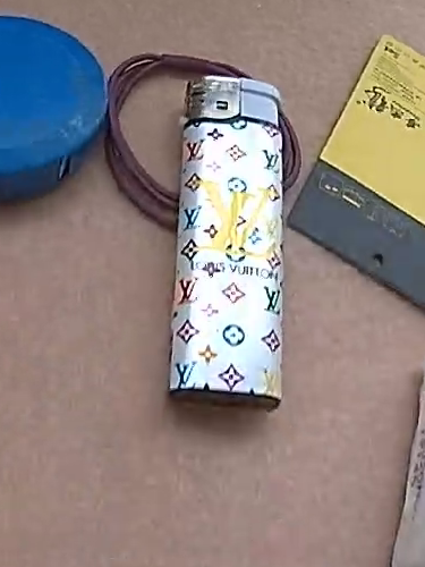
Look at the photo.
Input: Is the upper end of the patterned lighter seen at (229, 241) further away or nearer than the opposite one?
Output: further away
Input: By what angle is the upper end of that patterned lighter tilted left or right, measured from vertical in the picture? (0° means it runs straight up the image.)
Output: right by 2°
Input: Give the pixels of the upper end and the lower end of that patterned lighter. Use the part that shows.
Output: (234, 76) and (224, 406)
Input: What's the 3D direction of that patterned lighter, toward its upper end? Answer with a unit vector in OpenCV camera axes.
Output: x=0.04, y=-0.89, z=0.45
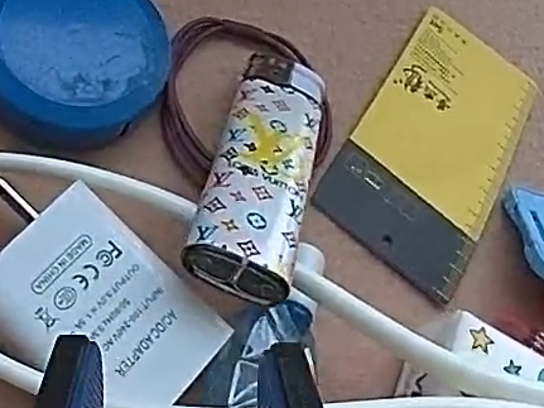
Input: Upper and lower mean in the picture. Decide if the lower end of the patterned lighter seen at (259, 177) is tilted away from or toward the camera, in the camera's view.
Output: toward the camera
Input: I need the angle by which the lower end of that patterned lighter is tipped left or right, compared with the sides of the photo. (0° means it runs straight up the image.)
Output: left by 14°
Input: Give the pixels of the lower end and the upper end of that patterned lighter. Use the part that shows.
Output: (229, 296) and (287, 57)
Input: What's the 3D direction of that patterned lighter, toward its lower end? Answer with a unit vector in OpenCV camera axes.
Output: x=-0.13, y=0.62, z=-0.77
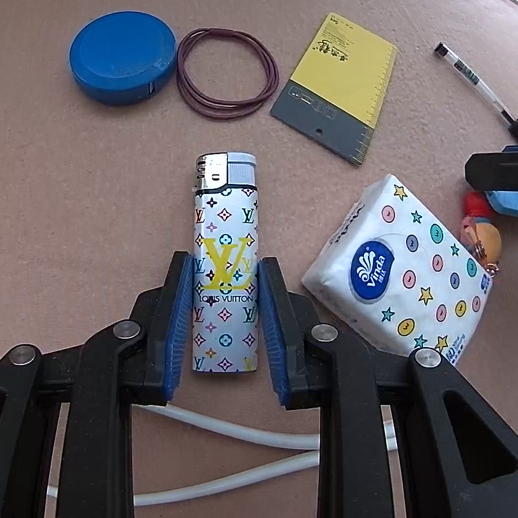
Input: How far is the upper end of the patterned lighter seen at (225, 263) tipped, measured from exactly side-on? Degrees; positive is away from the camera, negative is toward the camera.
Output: 4
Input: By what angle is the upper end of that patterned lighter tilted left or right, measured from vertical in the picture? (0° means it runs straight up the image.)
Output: left by 1°
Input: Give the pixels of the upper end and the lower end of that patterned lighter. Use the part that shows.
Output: (224, 152) and (226, 372)
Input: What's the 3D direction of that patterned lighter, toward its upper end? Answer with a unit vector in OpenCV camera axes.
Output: x=-0.03, y=-1.00, z=0.07
